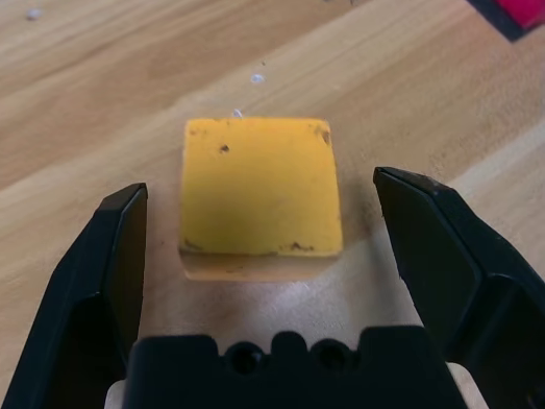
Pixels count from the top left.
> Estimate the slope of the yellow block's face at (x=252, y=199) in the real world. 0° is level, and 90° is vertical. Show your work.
Normal (right, down, forward): [0.10, -0.31, -0.94]
Up: [0.13, -0.31, -0.94]
Result: 2 degrees
